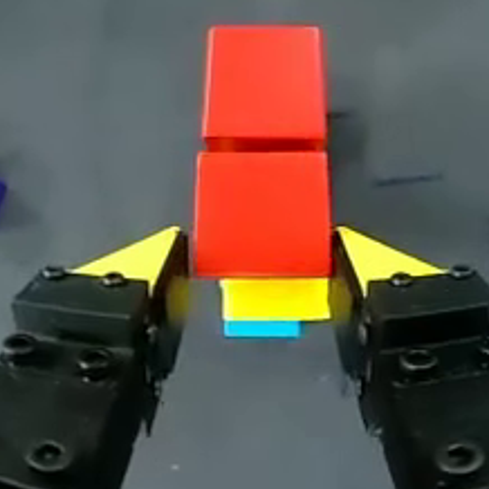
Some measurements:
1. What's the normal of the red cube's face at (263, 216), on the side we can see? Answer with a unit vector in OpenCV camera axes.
(-0.12, -0.10, -0.99)
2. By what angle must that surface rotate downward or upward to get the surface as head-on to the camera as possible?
Turn it 9° downward
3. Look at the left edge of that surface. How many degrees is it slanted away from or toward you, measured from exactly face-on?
5° away from me
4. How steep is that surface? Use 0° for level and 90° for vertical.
3°
